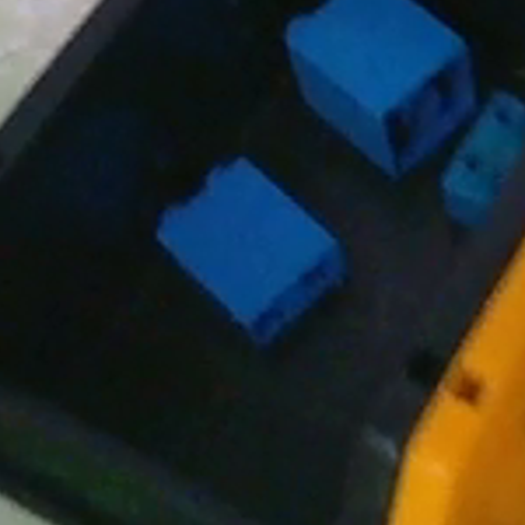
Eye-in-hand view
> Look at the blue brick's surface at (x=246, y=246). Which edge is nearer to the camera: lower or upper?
lower
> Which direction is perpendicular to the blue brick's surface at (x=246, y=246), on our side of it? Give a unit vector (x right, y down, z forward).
x=-0.23, y=-0.43, z=-0.87
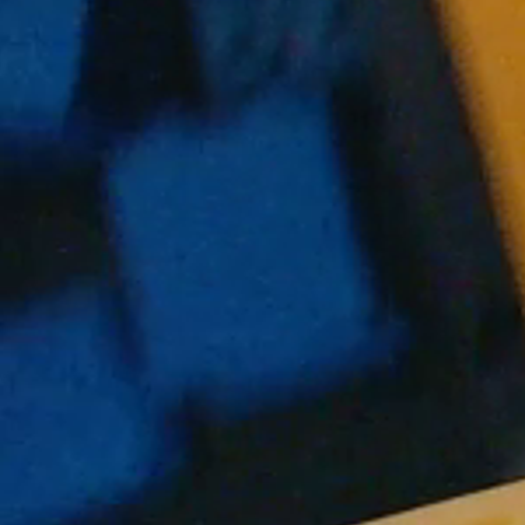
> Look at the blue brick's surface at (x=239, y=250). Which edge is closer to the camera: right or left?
right
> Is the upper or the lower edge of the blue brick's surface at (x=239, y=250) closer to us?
lower
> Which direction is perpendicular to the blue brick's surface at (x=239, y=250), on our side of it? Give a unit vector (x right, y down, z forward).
x=-0.31, y=-0.20, z=-0.93
